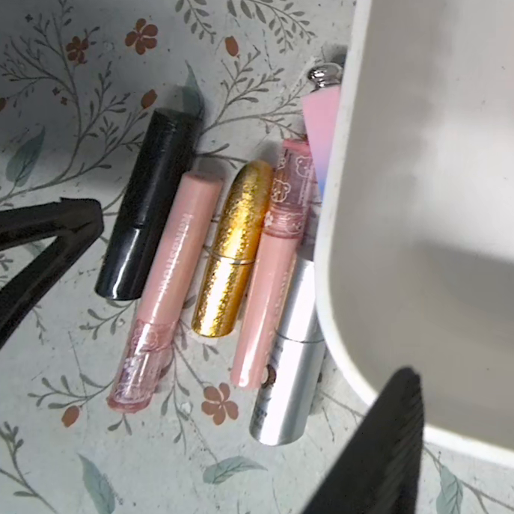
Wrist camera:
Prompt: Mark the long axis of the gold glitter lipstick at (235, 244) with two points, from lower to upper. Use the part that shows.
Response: (209, 337) and (257, 160)

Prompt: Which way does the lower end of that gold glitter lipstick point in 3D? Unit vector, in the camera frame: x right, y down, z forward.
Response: (-0.20, 0.92, 0.35)

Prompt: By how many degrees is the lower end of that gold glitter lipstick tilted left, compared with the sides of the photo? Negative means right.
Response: 15

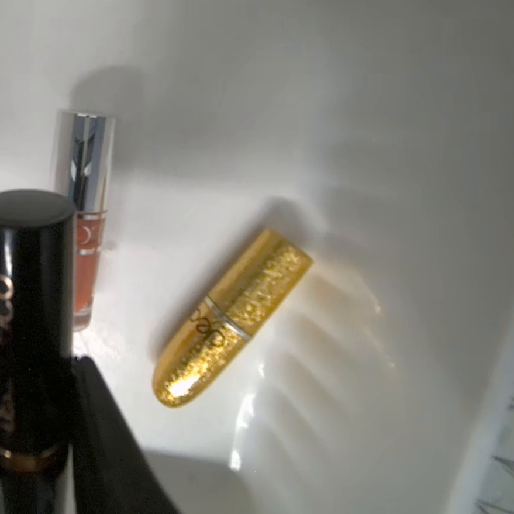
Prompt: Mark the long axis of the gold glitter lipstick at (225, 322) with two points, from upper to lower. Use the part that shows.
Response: (290, 241) and (160, 401)

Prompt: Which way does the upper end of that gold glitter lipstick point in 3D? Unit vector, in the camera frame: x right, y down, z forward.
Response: (0.62, -0.79, -0.03)

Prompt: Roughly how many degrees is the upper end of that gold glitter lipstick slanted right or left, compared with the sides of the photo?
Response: 39° right.

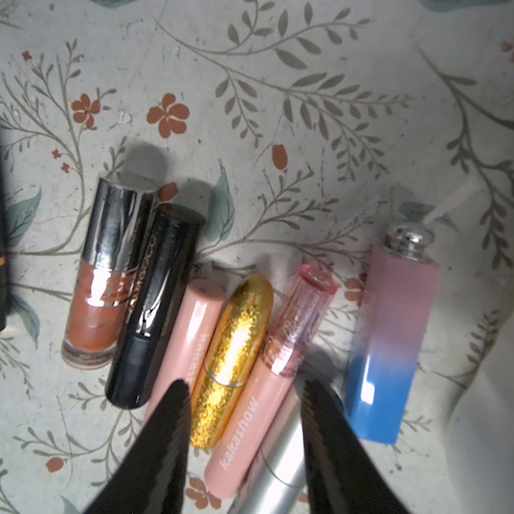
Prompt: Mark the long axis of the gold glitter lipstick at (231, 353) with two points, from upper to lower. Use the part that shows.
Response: (260, 274) and (197, 448)

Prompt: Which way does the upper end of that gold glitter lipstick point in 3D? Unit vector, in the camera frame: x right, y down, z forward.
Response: (0.34, -0.89, -0.30)

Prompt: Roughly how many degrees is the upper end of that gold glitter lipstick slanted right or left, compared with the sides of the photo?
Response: 20° right.

